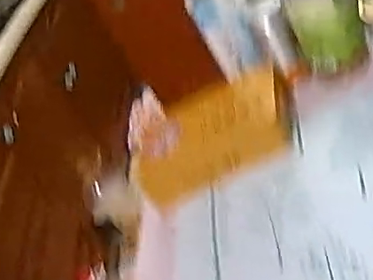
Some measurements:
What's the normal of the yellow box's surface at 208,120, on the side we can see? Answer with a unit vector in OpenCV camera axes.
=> (-0.52, -0.65, -0.55)
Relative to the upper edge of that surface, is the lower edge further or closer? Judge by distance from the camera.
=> Closer.
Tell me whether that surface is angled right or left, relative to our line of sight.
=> Left.
